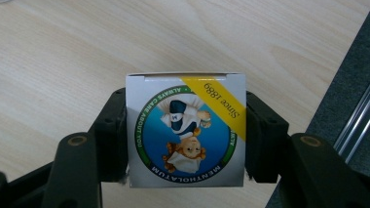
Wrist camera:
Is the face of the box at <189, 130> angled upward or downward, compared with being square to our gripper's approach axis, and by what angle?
Up by 16°
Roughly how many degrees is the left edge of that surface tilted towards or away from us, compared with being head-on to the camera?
Towards by 7°
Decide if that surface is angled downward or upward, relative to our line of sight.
Down
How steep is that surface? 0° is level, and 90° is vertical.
2°
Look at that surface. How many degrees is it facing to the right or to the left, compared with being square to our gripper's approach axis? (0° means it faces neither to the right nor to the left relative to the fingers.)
Left by 1°
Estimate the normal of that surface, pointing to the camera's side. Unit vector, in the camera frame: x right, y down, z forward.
[0.09, 0.10, -0.99]
